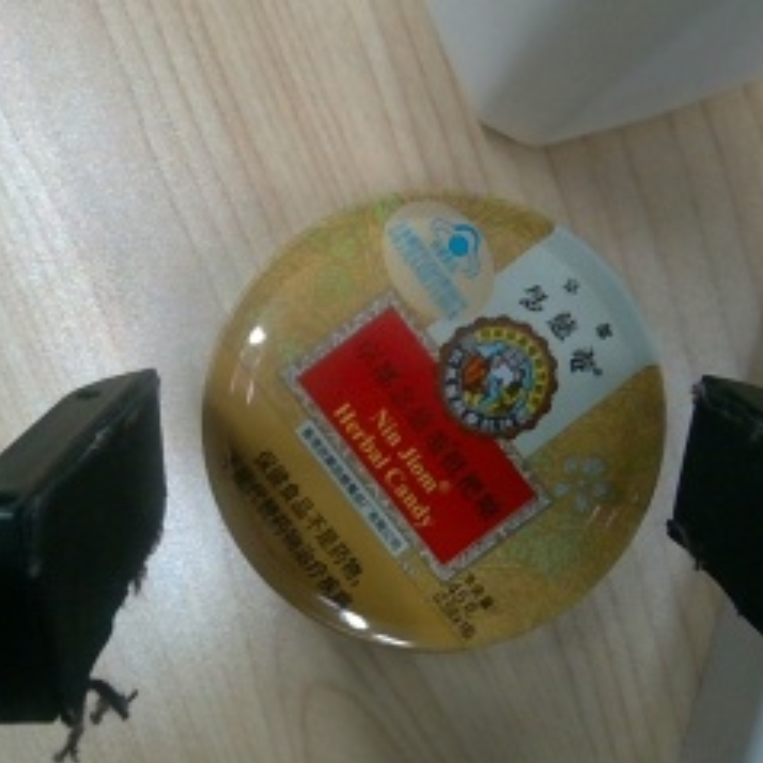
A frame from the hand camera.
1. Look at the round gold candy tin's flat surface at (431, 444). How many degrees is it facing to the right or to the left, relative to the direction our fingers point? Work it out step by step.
Normal (right, down, forward): x=0.06, y=0.07, z=-1.00
Fingers: x=-0.05, y=-0.30, z=0.95
Result: 1° right.
